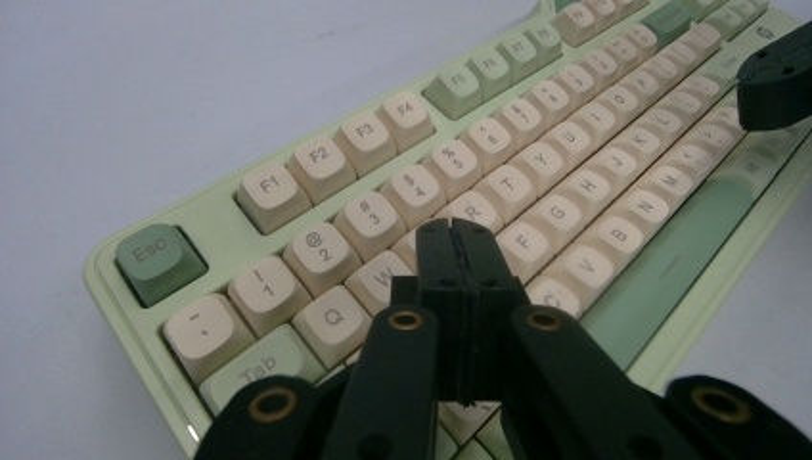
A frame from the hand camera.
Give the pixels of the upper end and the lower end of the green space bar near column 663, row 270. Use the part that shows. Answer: column 736, row 181 and column 598, row 349
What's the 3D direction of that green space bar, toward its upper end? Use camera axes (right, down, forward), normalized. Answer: x=0.74, y=-0.54, z=0.41
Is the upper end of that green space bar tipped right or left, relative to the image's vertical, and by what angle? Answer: Right by 39 degrees
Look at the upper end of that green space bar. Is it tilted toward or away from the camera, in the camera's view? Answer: Away
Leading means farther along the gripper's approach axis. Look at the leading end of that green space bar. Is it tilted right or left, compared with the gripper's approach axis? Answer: Right
